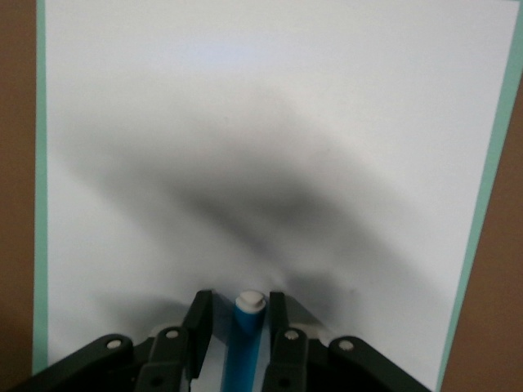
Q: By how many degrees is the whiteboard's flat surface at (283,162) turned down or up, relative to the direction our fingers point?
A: 2 degrees down
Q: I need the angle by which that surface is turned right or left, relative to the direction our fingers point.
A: 2 degrees left
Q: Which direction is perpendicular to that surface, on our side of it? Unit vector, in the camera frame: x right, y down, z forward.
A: x=-0.03, y=0.15, z=-0.99
